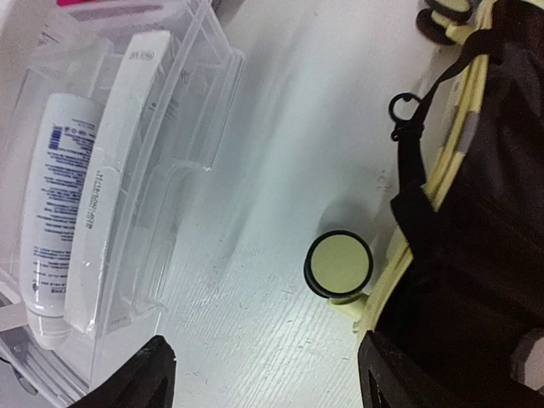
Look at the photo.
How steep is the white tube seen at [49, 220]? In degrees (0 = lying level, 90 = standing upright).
1°
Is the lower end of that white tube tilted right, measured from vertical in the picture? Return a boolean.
false
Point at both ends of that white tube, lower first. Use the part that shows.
[42, 348] and [81, 96]
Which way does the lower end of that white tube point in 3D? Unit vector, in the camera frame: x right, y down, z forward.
(-0.23, 0.97, -0.03)
